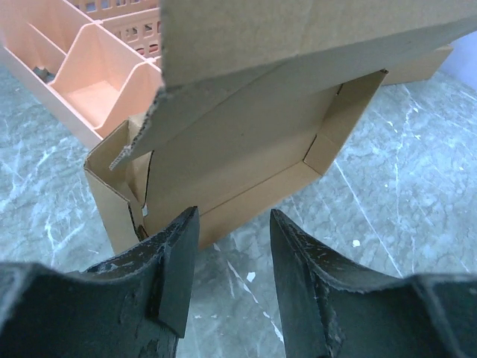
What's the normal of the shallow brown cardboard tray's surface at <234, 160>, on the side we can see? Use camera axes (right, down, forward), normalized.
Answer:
x=0.62, y=0.70, z=-0.34
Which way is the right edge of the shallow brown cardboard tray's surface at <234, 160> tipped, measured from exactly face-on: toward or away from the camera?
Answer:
Away from the camera.
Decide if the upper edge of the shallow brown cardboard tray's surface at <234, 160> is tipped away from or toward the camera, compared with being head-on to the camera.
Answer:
Toward the camera.
